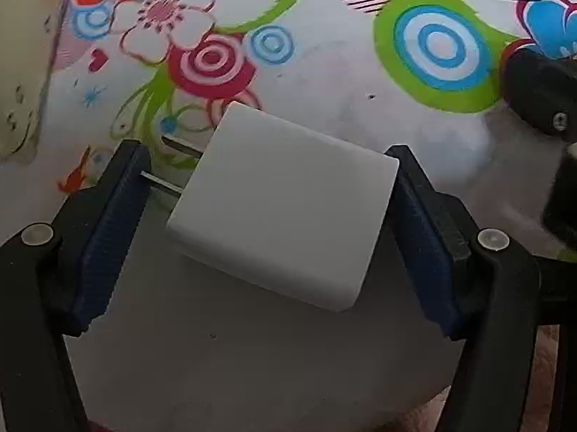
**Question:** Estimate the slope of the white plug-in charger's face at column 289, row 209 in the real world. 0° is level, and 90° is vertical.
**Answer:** 3°

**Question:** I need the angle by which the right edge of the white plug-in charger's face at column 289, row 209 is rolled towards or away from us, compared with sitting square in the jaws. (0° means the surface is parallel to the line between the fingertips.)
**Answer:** away by 1°

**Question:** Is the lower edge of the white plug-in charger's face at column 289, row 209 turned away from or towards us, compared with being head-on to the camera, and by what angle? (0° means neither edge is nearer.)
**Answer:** towards by 18°

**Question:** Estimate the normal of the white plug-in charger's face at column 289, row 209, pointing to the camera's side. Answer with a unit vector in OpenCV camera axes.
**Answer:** [0.08, -0.29, -0.95]

